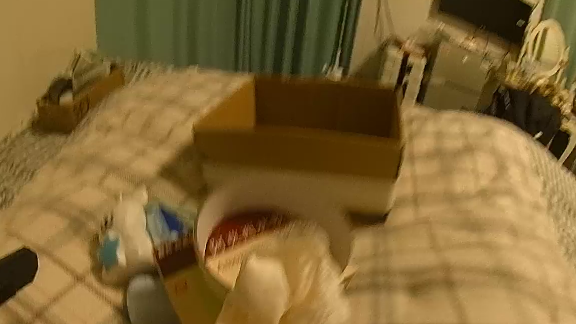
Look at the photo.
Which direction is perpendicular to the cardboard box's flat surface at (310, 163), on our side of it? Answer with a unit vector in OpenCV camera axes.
(-0.23, 0.50, -0.83)
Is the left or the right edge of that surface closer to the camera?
The right edge.
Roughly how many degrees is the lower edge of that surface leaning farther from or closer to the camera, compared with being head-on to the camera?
Farther from the camera by 31°.
